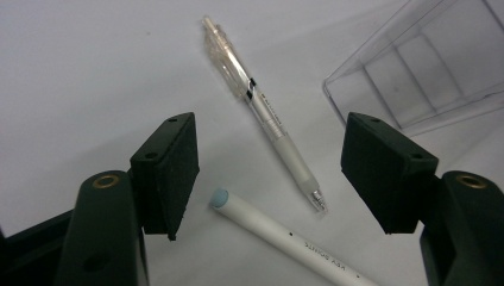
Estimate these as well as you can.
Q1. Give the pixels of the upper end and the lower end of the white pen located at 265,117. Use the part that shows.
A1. 199,20 and 327,210

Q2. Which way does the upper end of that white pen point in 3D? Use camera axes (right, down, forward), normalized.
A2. (-0.54, -0.83, 0.13)

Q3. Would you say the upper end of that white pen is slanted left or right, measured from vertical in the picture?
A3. Left

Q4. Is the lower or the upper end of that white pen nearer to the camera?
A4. Lower

